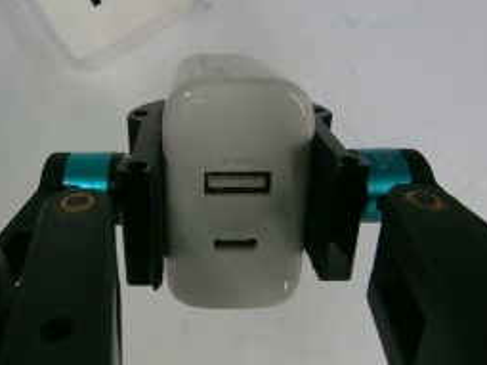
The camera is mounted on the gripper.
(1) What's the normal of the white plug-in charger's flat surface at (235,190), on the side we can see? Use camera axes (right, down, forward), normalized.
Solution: x=0.14, y=0.32, z=-0.94
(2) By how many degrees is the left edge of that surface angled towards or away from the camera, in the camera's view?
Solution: 7 deg towards
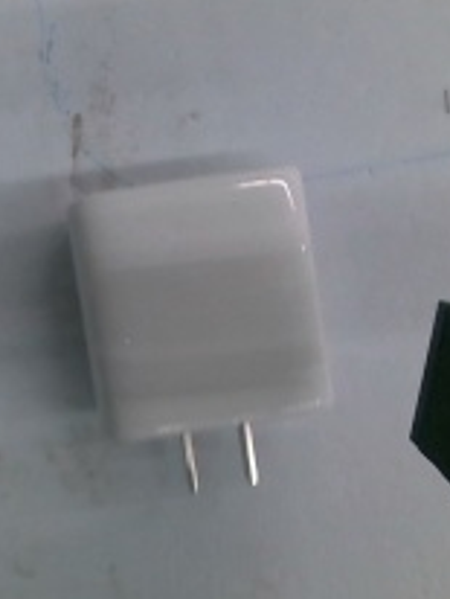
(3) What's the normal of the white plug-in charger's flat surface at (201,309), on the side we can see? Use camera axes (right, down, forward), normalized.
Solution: x=0.26, y=0.02, z=-0.96
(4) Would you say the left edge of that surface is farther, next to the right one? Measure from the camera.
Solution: No
